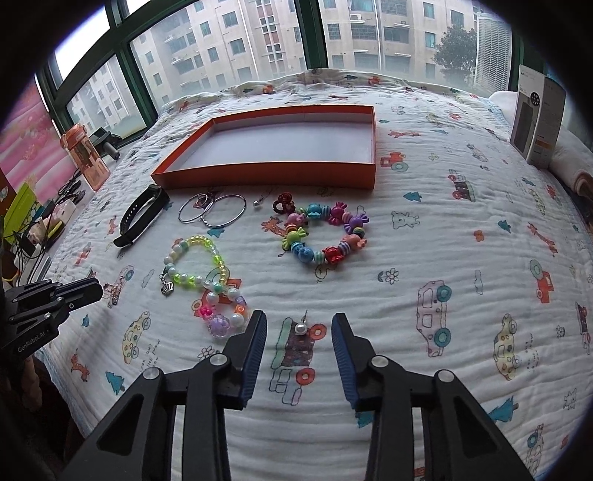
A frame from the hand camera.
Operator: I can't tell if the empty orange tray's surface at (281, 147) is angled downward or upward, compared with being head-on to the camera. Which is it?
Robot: up
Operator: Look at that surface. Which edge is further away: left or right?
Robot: left
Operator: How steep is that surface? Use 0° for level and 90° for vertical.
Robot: 1°
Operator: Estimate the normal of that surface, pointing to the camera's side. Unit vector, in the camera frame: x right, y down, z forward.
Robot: (-0.16, -0.62, -0.77)
